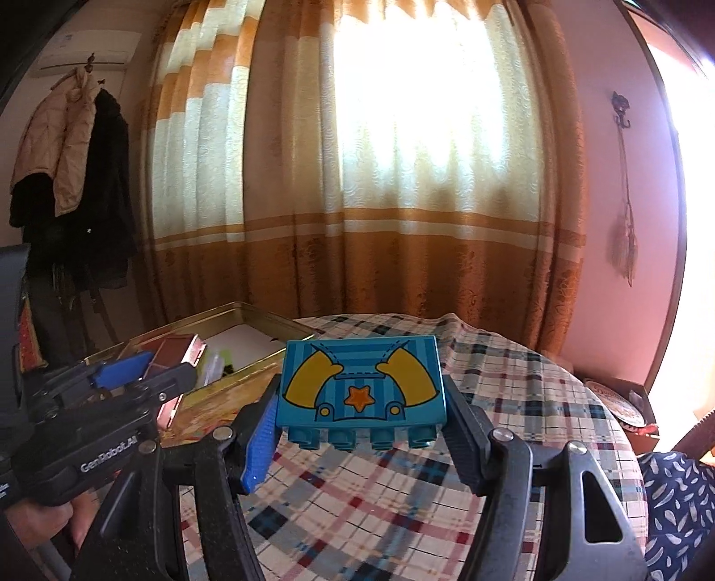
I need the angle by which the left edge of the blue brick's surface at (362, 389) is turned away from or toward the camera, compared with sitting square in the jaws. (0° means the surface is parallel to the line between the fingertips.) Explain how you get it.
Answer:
Normal (right, down, forward): [-0.08, -0.67, -0.74]
Line between the fingertips: [1.00, 0.00, -0.01]
Result: 4 degrees away from the camera
